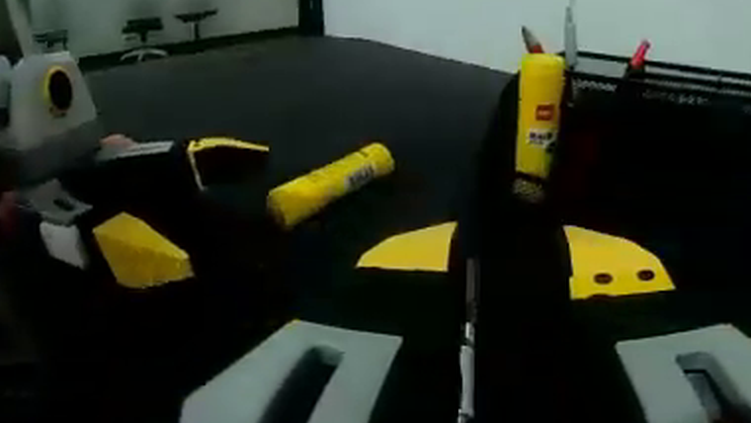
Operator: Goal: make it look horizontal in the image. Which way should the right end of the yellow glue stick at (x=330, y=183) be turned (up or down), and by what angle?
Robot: Turn it 27° down.
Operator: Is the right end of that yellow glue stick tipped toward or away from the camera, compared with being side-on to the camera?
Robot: Away.
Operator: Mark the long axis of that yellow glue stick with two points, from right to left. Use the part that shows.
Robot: (x=390, y=153) and (x=271, y=213)
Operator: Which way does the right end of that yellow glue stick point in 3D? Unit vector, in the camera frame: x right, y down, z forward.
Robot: x=0.70, y=-0.46, z=0.54
